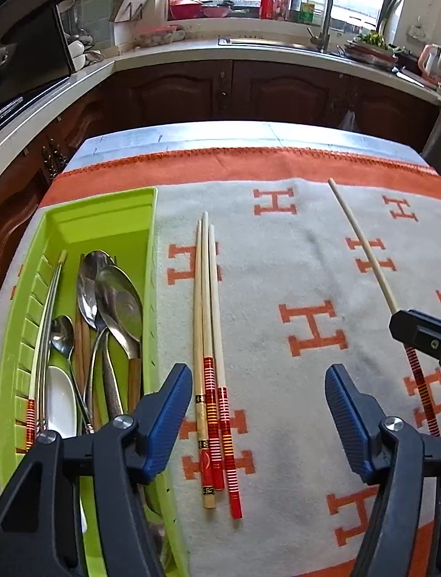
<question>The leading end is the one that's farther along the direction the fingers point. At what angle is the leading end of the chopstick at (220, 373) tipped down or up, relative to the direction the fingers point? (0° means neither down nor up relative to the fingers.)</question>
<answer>44° up</answer>
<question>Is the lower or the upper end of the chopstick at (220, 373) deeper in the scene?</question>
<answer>upper</answer>
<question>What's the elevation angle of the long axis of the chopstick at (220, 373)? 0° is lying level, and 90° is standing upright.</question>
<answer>1°</answer>
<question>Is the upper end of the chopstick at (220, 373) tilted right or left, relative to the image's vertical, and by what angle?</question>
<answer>5° left</answer>
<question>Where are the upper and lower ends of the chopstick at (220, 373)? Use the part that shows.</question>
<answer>(211, 225) and (237, 519)</answer>
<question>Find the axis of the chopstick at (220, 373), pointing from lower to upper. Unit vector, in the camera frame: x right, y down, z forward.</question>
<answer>[-0.06, -0.83, 0.56]</answer>
